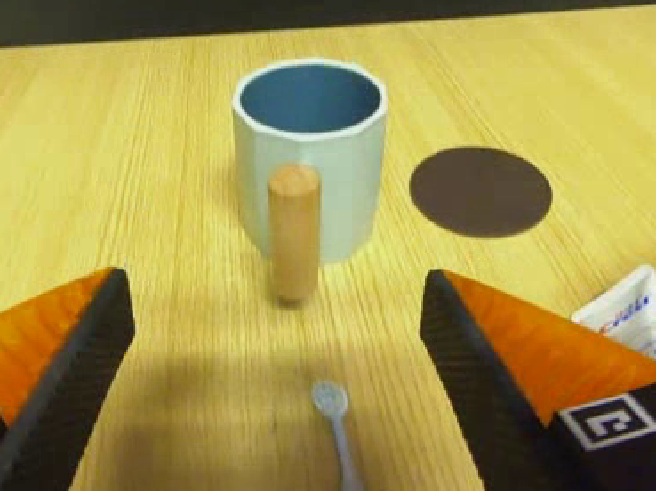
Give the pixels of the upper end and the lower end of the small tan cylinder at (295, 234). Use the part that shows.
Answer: (297, 164) and (294, 303)
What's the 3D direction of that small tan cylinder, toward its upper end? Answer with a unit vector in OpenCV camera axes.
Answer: [0.04, -0.71, -0.70]
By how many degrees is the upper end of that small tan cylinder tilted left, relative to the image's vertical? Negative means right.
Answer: -1
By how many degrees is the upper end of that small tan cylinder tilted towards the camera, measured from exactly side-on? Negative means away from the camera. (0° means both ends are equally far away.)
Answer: 44
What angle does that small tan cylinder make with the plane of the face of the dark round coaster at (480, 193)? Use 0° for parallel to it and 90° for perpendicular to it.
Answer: 80°.
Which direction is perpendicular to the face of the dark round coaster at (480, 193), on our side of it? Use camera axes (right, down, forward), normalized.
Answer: [0.01, -0.59, -0.81]
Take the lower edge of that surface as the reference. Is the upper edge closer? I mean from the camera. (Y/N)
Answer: N
